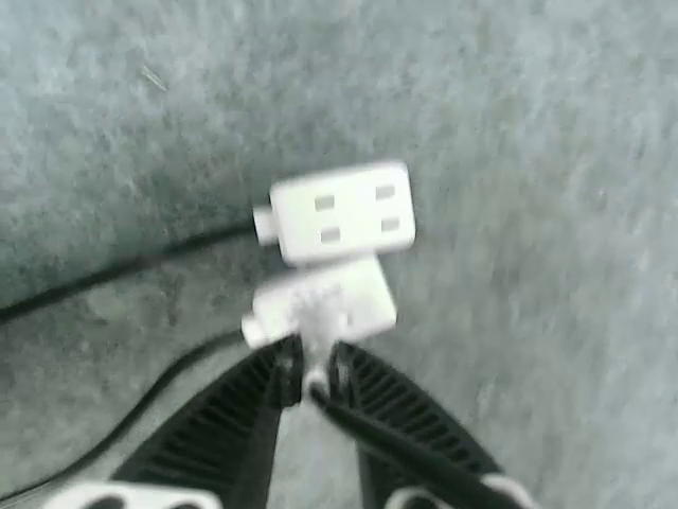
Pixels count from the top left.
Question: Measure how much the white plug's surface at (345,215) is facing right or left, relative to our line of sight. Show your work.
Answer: Normal (right, down, forward): [0.11, 0.22, -0.97]
Result: 7 degrees right

